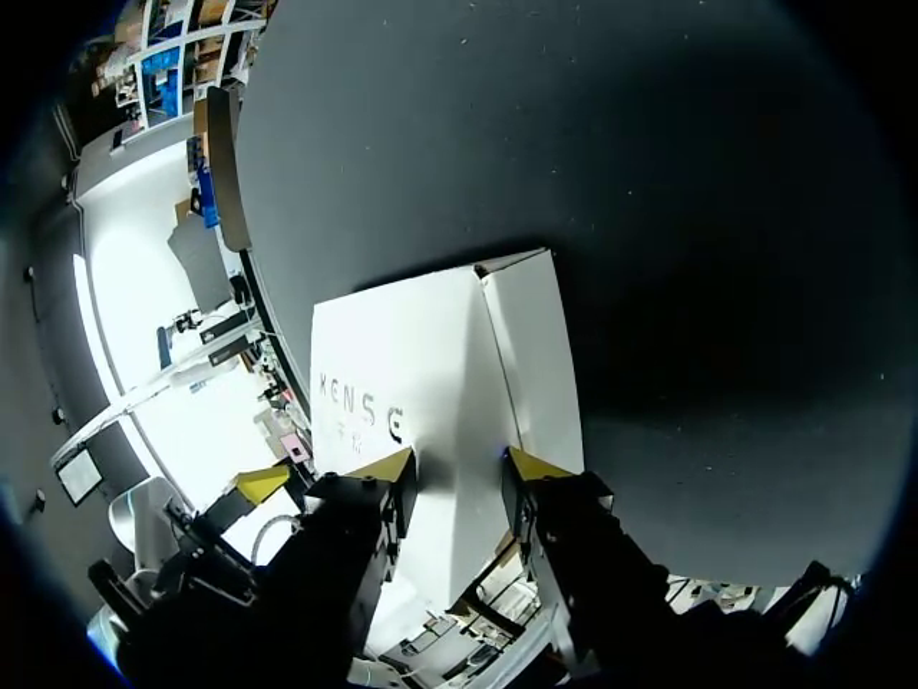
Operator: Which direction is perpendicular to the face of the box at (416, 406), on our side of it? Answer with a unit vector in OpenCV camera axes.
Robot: (-0.72, -0.05, -0.70)
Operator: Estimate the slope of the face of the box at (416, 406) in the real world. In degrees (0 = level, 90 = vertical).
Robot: 27°
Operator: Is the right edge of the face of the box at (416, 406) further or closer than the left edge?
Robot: closer
